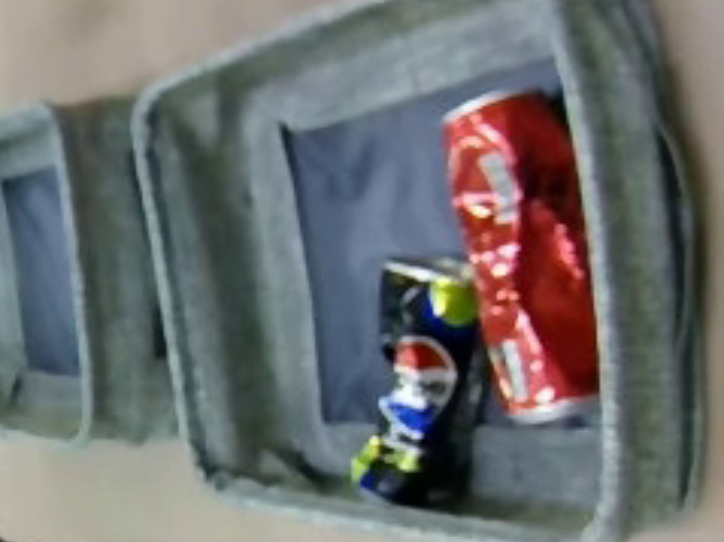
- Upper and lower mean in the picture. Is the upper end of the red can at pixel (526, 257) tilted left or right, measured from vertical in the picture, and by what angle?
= Left by 10°
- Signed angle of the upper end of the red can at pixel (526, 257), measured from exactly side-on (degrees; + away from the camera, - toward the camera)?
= 9
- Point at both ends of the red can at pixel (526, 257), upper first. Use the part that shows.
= (492, 95) and (549, 422)
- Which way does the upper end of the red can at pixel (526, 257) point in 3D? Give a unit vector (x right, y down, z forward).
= (-0.15, -0.98, 0.16)
